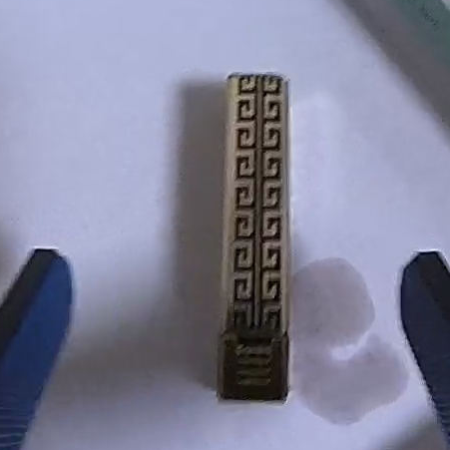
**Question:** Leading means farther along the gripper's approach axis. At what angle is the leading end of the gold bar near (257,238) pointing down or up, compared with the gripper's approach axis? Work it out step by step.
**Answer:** Ends: upper (256,74); lower (256,401)
Axis, lower to upper (right, down, forward): [0.01, -0.98, 0.20]
Fingers: [0.01, -0.45, 0.89]
Result: up by 52°

